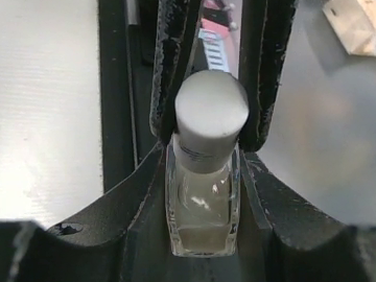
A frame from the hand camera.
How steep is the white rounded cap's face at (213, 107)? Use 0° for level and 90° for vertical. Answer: 25 degrees
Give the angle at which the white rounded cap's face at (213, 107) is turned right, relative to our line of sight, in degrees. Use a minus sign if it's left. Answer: 4
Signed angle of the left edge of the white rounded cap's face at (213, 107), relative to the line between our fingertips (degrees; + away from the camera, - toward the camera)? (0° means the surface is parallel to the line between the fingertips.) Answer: -4
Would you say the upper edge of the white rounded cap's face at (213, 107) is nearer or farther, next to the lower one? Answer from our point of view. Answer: farther
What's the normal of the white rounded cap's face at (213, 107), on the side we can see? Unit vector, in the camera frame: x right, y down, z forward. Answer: x=0.01, y=-0.16, z=-0.99
